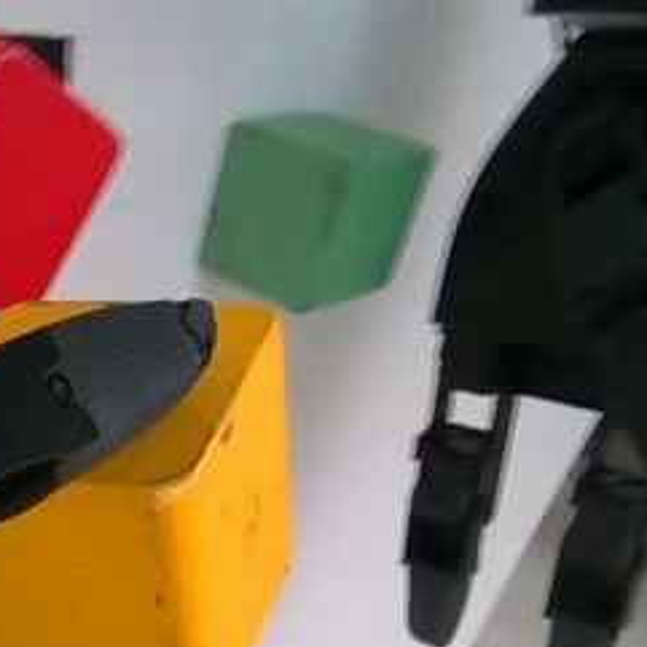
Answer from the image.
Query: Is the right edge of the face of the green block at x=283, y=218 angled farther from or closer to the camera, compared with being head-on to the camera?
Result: Closer.
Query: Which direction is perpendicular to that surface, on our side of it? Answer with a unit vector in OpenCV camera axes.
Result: (-0.43, 0.18, -0.88)
